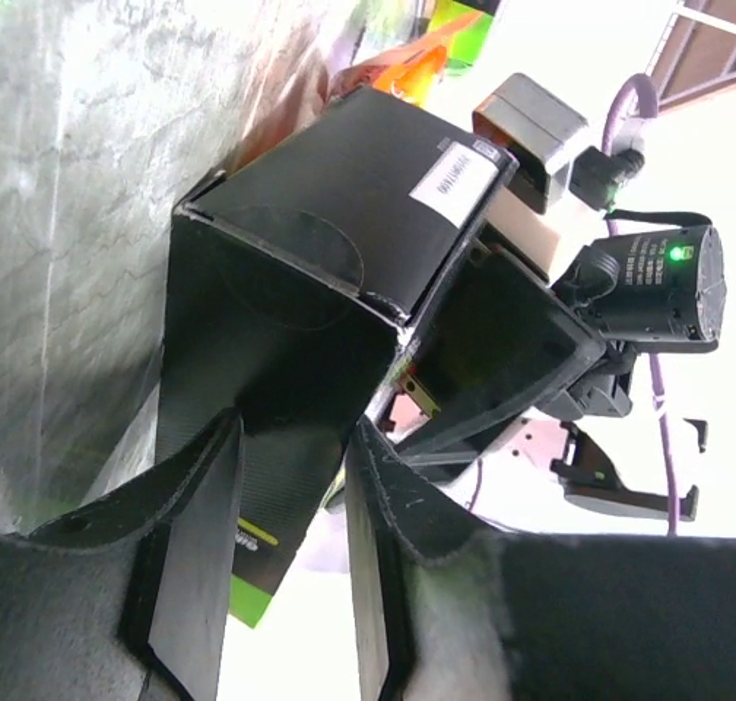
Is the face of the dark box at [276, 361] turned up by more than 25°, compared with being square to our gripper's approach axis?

Nope.

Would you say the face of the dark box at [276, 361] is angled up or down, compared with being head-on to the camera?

Down.

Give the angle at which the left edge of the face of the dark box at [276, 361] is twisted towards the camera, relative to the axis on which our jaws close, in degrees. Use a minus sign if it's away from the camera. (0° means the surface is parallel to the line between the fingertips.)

-22

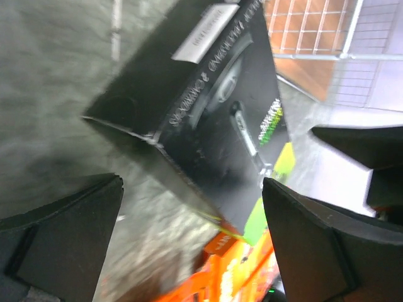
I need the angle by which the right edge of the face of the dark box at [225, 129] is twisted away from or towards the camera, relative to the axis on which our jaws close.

Away from the camera by 51°.

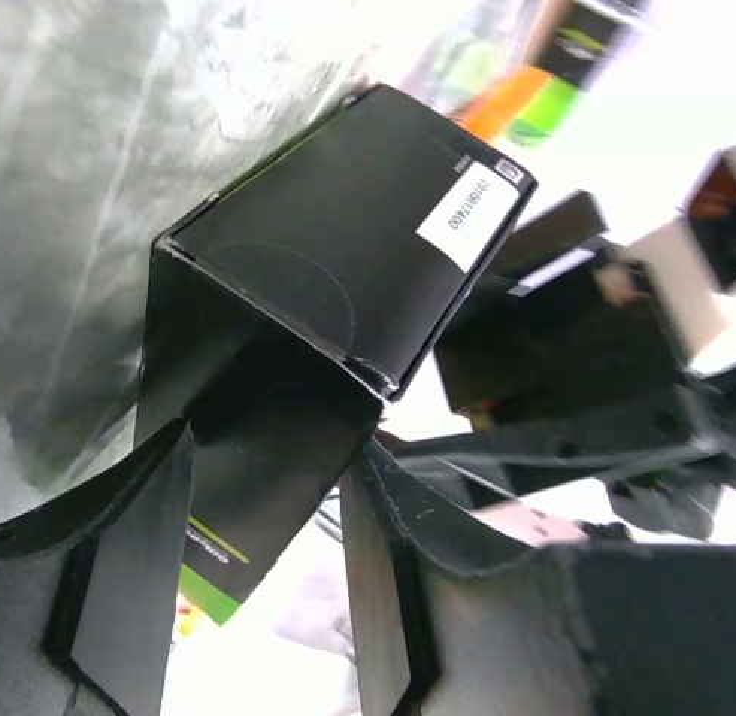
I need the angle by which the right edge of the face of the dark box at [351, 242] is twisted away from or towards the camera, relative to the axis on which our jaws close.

Away from the camera by 17°.

